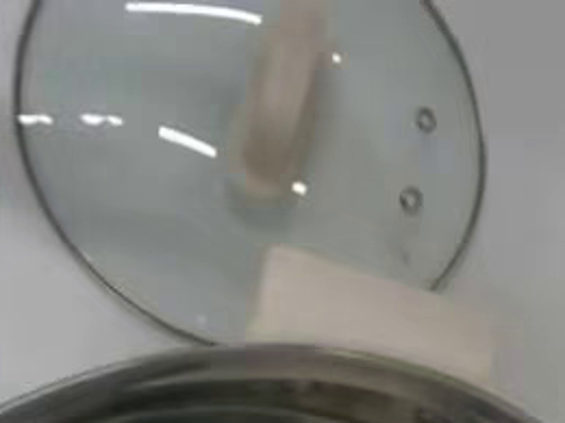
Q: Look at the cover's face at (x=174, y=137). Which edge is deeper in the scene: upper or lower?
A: the upper edge
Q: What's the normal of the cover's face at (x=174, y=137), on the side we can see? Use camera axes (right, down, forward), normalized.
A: [0.22, -0.41, -0.89]
